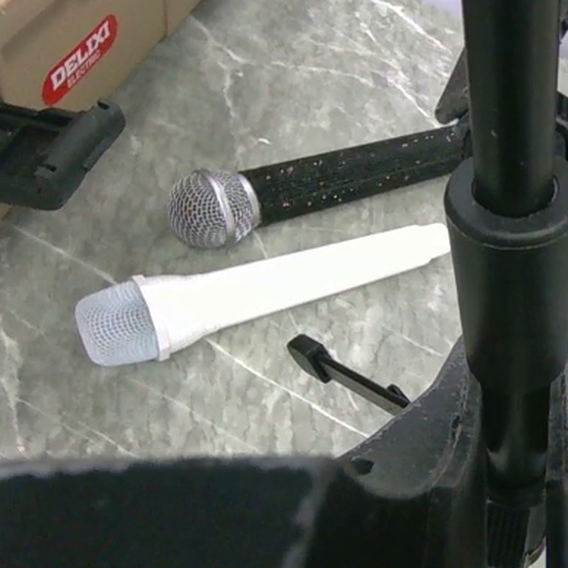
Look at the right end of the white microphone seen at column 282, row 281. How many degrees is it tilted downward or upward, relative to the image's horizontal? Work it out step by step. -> Ends: right column 447, row 235; left column 81, row 338
Result: 16° up
